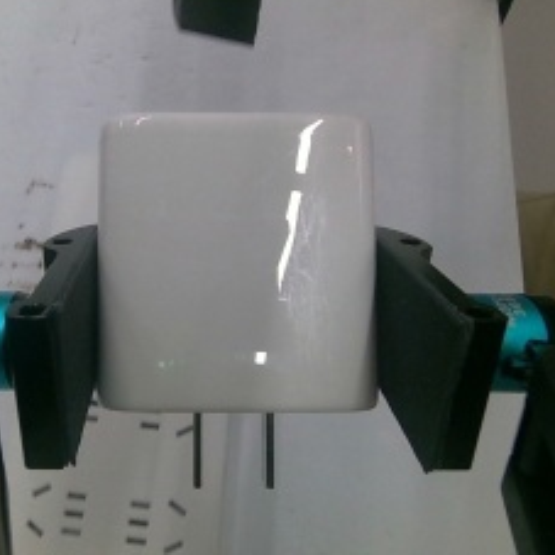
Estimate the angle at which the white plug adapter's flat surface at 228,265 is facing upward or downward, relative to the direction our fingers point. Up by 21 degrees
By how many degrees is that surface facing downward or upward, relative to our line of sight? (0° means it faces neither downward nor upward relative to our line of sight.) Up by 3 degrees
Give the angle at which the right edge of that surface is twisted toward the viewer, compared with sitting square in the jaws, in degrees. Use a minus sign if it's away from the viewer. 1
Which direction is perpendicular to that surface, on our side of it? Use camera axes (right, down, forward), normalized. [0.16, -0.03, -0.99]
